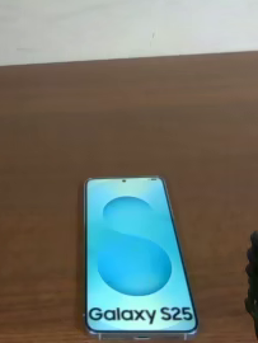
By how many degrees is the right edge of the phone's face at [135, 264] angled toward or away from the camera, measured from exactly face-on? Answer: away by 3 degrees
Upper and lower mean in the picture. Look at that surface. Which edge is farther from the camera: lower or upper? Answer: upper
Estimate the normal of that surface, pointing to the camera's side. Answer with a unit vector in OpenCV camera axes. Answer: [0.02, -0.78, -0.62]
